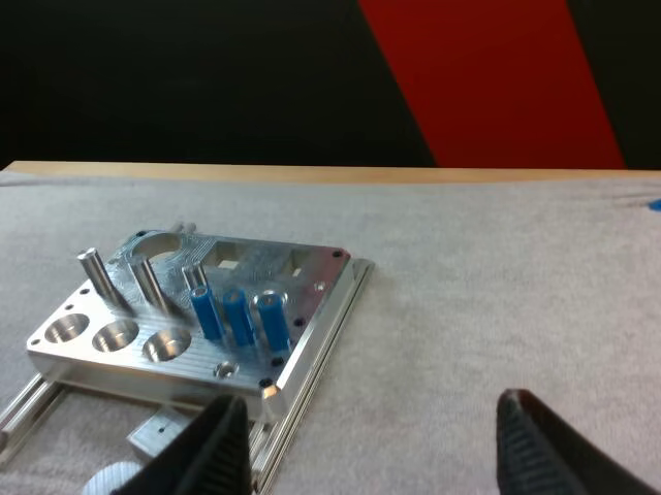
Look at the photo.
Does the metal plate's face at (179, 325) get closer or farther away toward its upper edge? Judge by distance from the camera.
farther away
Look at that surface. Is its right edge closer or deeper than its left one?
closer
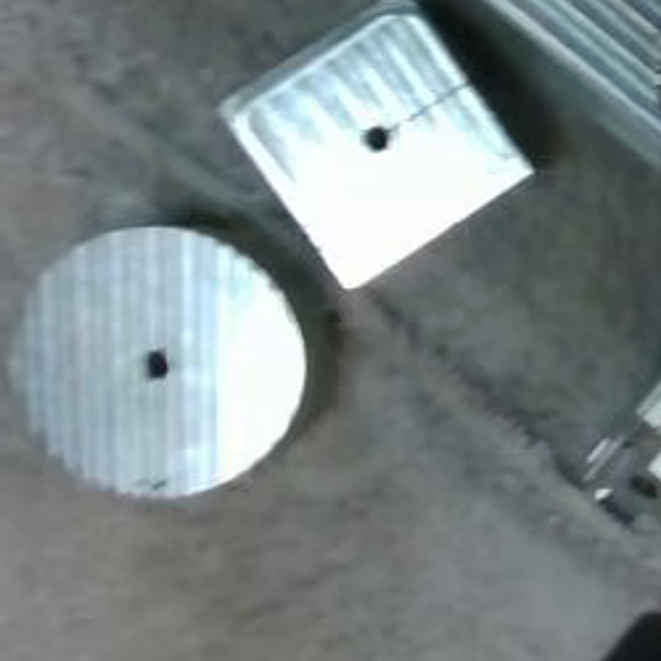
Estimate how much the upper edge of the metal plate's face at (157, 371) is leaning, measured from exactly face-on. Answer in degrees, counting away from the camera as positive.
-8
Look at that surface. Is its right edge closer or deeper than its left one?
closer
